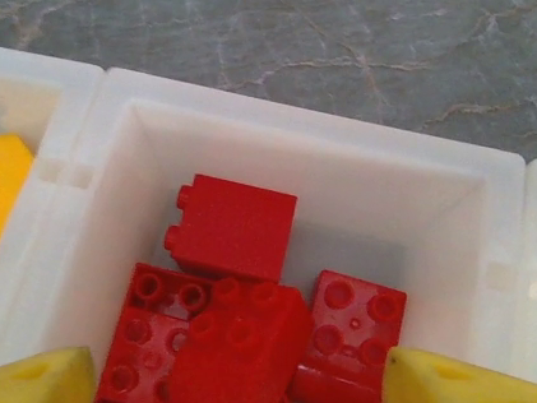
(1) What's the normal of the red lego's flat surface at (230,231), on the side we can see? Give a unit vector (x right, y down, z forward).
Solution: (0.04, -0.31, -0.95)
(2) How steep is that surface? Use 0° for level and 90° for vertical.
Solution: 1 degree
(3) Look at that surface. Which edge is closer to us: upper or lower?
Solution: lower
